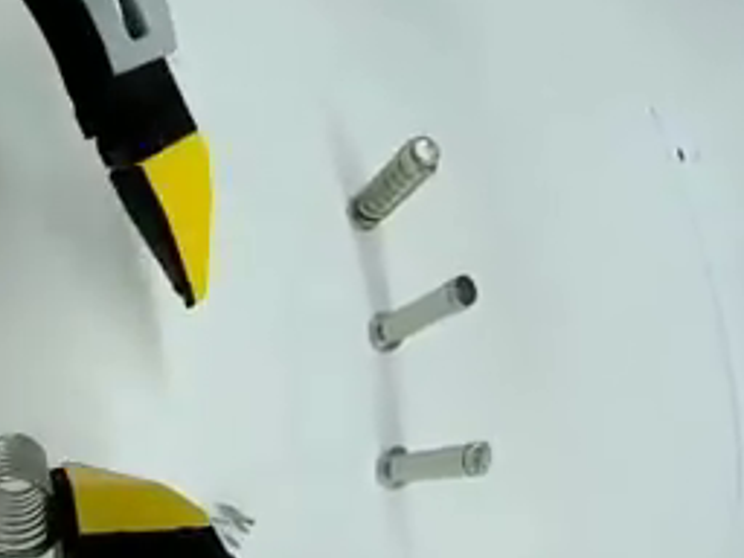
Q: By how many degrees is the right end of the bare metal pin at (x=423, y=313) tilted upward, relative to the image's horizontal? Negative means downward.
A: 27
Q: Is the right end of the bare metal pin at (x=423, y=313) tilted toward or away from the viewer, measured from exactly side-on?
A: Toward the viewer
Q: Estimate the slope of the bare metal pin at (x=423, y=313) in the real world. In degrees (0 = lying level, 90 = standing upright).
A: 89°
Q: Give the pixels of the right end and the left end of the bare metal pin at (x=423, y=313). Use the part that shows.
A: (x=474, y=285) and (x=371, y=338)
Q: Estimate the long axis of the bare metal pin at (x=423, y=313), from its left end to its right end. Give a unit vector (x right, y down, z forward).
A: [0.48, -0.30, -0.83]
